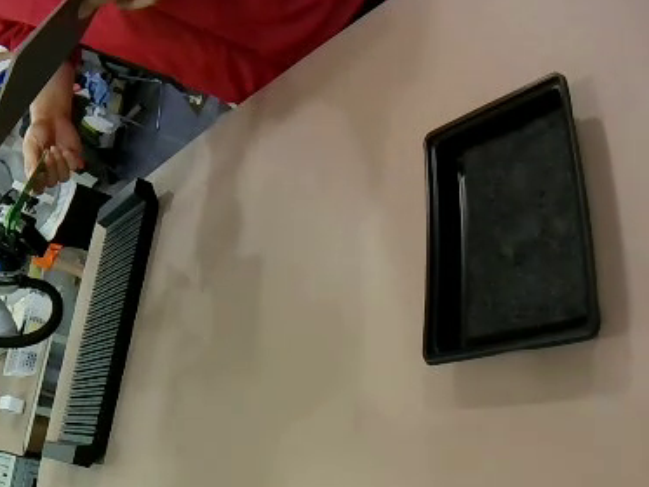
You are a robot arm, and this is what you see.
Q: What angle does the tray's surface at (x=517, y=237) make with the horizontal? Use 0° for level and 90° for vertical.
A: 2°
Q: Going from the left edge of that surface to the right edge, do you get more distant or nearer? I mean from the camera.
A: Nearer
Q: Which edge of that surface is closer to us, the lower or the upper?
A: The lower edge
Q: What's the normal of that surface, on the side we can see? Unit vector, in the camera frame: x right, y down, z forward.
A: (-0.77, -0.33, -0.55)
